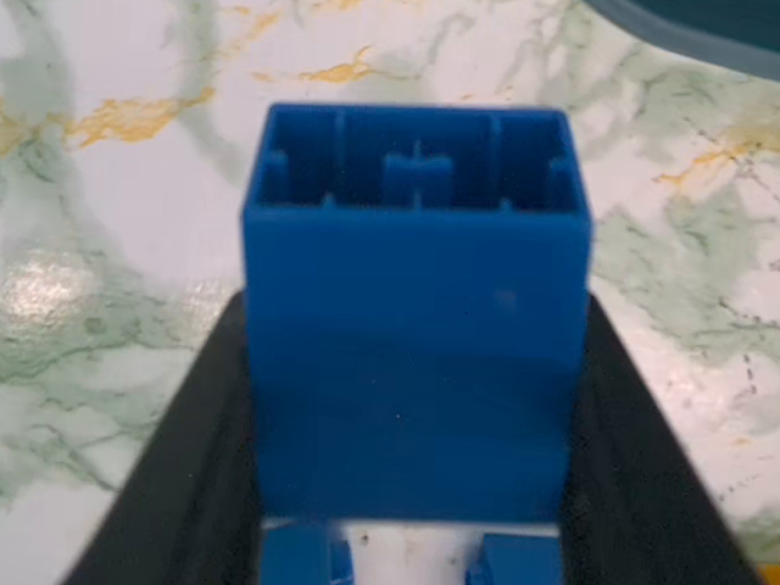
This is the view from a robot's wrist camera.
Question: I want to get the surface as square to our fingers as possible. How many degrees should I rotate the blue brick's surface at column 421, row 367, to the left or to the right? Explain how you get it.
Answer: Normal (right, down, forward): [-0.03, 0.66, -0.75]
Fingers: [0.00, -0.79, 0.61]
Result: Turn it 2 degrees right.

